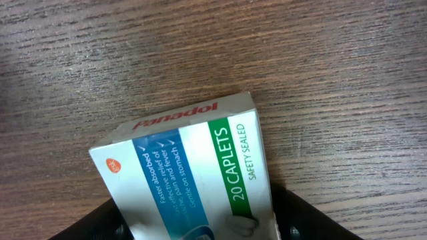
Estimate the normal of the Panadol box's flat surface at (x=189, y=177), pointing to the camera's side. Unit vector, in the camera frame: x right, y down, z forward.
[-0.05, 0.31, -0.95]
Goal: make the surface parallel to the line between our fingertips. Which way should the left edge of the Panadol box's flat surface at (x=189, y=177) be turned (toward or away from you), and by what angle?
Turn it toward me by 3 degrees.
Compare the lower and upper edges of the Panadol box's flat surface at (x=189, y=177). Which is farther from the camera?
Lower.
